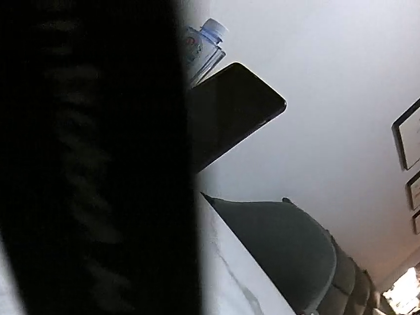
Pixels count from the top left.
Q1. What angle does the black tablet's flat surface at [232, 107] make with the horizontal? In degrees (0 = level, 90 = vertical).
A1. 70°

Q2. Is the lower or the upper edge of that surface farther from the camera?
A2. Upper

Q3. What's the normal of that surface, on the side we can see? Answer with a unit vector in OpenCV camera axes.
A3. [-0.02, -0.34, -0.94]

